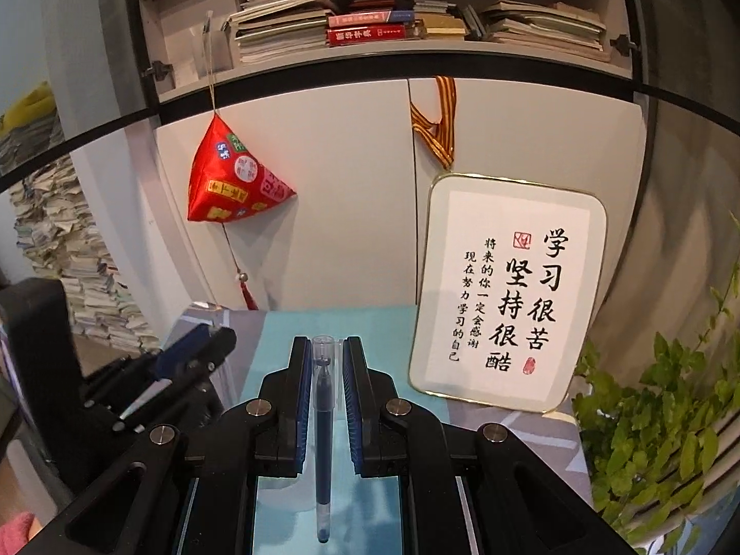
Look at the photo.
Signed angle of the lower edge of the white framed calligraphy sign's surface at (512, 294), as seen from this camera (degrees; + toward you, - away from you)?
-15
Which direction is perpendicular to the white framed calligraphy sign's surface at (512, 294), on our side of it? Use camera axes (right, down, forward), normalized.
(-0.34, 0.20, -0.92)
